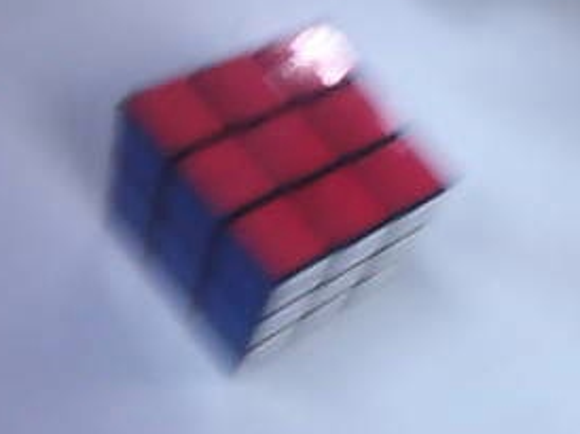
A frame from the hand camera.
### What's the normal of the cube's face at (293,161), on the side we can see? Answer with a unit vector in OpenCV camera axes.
(0.20, -0.51, -0.84)

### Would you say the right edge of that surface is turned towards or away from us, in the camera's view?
Away from us

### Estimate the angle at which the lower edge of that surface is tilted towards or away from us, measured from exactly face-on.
Towards us by 34 degrees

